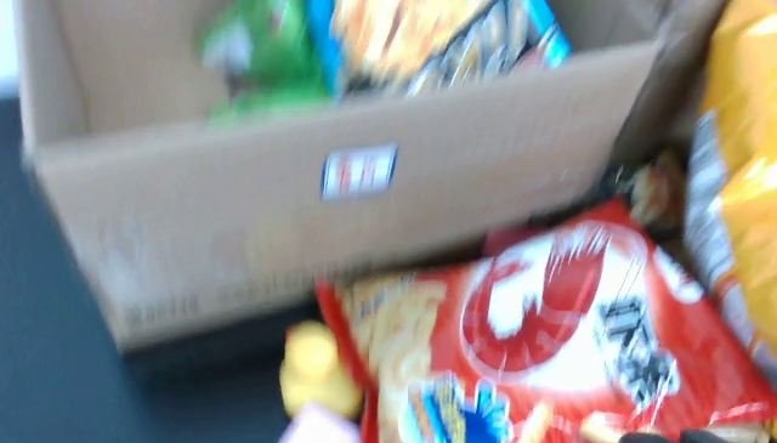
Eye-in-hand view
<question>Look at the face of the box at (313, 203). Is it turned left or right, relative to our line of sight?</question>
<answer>Right</answer>
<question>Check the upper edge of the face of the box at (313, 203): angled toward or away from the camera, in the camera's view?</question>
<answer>Toward the camera</answer>
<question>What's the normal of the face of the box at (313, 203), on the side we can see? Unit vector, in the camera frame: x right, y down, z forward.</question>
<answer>(0.32, 0.76, -0.57)</answer>
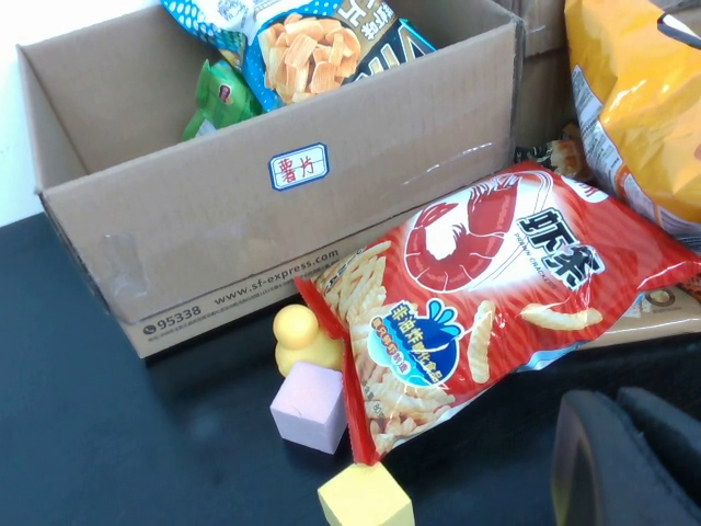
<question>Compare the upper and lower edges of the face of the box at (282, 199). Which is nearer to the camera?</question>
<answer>The upper edge</answer>
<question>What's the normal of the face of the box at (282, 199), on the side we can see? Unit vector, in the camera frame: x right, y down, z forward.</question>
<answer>(0.42, 0.60, -0.68)</answer>
